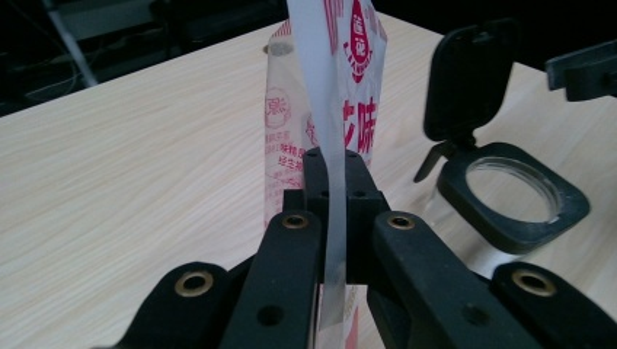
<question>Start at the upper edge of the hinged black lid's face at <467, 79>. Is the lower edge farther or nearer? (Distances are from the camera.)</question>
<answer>farther</answer>
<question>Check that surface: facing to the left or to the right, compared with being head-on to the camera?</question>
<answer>right</answer>
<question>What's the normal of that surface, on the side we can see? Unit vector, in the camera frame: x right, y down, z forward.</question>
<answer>x=0.43, y=0.51, z=-0.75</answer>
